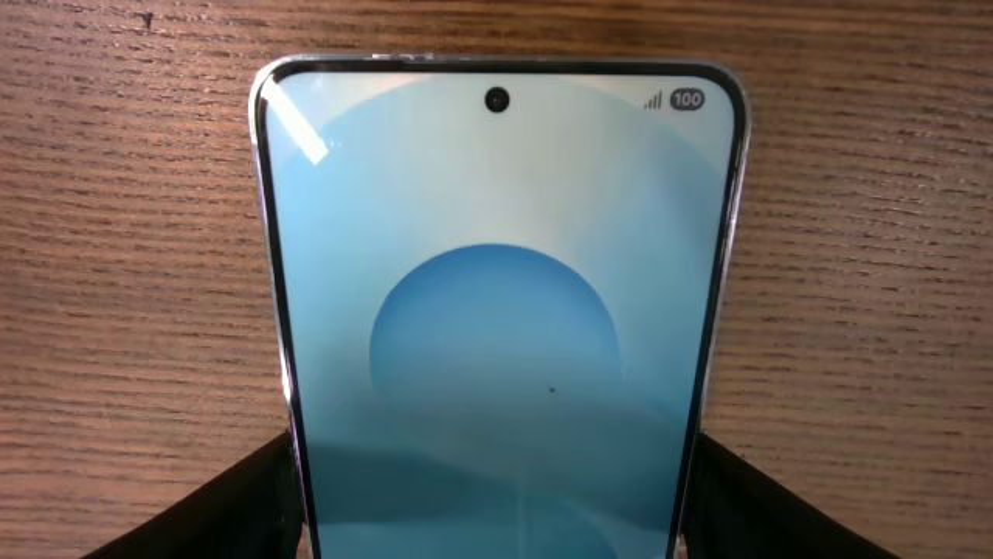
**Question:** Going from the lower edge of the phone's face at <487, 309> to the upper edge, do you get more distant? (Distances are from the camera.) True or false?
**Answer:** false

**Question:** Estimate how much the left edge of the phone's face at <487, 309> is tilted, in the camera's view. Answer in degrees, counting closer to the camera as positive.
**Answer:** 1

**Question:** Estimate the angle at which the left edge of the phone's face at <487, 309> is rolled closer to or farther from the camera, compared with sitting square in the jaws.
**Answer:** closer by 2 degrees

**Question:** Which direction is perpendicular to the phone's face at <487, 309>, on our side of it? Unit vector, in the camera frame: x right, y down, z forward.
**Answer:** (0.02, 0.30, -0.95)

